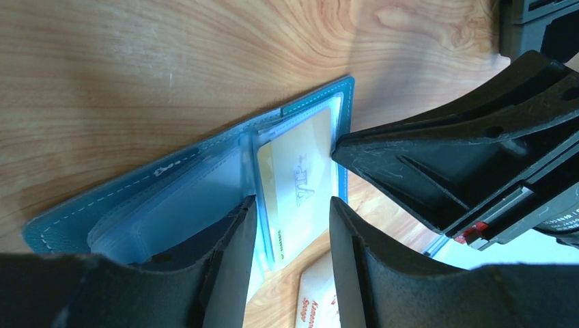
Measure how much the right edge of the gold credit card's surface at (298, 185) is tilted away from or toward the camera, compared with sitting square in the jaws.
Away from the camera by 47°.
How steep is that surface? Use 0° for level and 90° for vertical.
5°.
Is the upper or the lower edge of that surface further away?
The lower edge.
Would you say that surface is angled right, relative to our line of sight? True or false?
True.
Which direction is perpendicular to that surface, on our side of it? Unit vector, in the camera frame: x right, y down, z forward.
[0.72, 0.33, -0.61]
